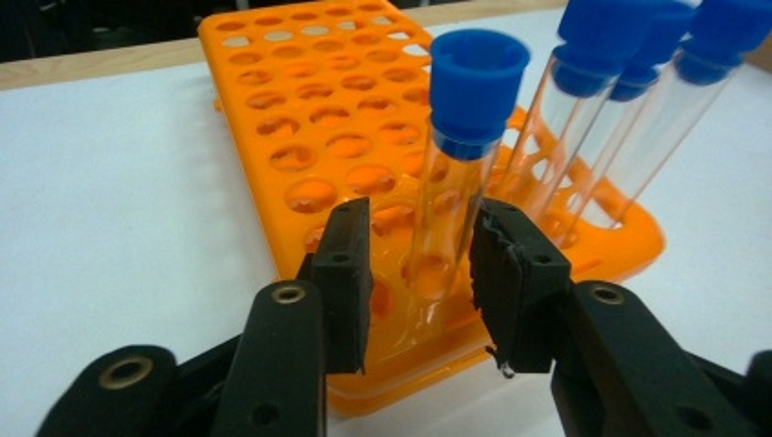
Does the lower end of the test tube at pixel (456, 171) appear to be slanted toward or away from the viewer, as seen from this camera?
away
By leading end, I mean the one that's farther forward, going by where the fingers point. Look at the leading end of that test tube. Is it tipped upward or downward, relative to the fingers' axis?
down
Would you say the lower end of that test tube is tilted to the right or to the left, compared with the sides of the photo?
left
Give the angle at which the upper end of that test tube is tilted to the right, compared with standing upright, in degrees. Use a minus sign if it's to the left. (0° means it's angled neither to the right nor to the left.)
0
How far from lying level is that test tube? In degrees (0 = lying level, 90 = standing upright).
85°
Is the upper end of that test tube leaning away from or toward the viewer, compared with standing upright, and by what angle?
toward by 5°
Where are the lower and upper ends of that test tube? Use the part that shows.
(427, 299) and (486, 30)
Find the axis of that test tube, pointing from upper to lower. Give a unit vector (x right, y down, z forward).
(-0.02, 0.61, 0.79)
